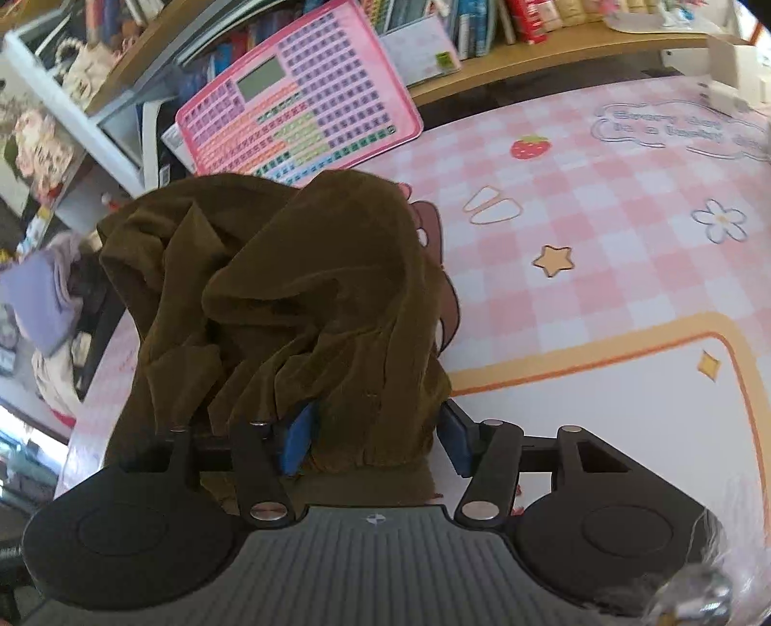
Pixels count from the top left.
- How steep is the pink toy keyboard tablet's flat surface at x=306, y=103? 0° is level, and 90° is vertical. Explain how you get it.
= Normal (right, down, forward): (-0.22, 0.44, -0.87)
Up: (-0.46, -0.56, -0.69)
Result: 63°
